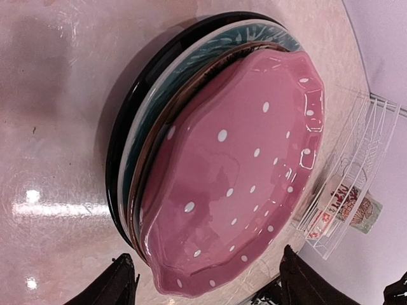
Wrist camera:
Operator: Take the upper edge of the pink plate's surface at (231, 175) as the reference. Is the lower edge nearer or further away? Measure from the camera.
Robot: Further away
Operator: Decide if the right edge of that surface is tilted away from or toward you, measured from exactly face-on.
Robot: Away
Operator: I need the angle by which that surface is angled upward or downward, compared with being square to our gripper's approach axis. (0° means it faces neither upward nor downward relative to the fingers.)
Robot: Down by 5 degrees
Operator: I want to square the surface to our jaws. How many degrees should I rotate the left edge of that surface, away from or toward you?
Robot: Turn it away from me by 41 degrees
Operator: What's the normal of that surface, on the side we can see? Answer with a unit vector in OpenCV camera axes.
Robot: (0.67, 0.37, -0.65)
